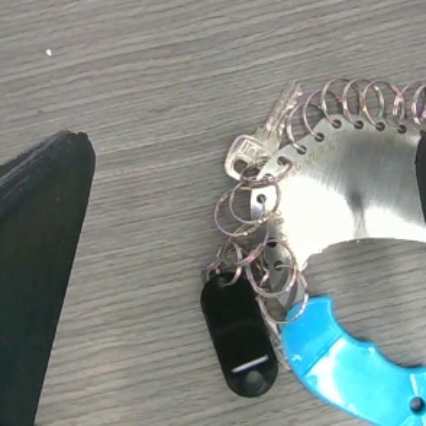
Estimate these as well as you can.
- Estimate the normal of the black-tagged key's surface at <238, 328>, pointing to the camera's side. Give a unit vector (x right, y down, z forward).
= (-0.07, -0.15, -0.99)
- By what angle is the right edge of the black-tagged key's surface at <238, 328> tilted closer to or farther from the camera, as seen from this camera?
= closer to the camera by 2°
